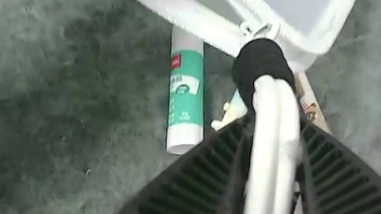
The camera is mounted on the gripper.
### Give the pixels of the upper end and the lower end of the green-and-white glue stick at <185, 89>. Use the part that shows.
<187, 27> and <184, 154>

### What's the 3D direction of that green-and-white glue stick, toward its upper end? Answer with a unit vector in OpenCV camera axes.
x=-0.01, y=-0.91, z=0.41

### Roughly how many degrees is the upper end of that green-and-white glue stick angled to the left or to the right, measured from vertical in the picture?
right by 1 deg

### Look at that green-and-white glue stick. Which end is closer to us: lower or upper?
lower

